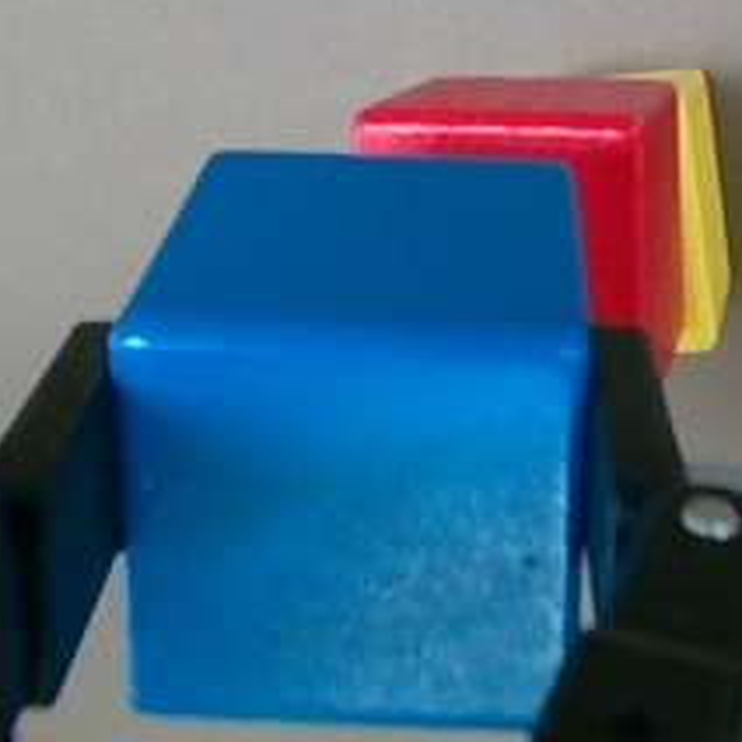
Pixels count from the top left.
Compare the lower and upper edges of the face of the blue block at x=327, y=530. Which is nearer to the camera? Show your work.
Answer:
Normal (right, down, forward): x=-0.09, y=0.48, z=-0.87
Result: Upper.
